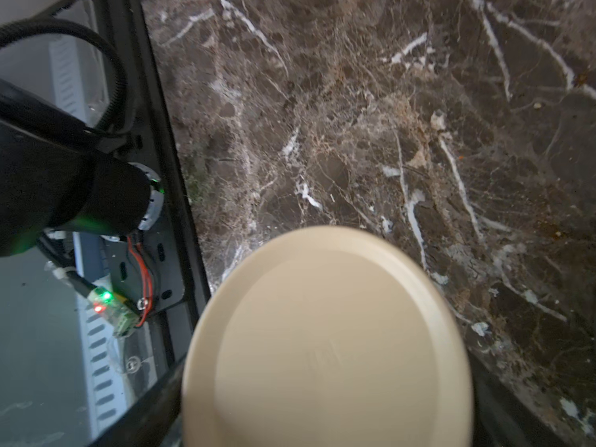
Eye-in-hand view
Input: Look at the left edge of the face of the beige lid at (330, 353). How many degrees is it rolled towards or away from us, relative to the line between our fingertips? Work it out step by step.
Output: Normal (right, down, forward): [-0.20, -0.45, -0.87]
Line between the fingertips: [0.99, 0.01, -0.11]
Result: away from us by 6 deg
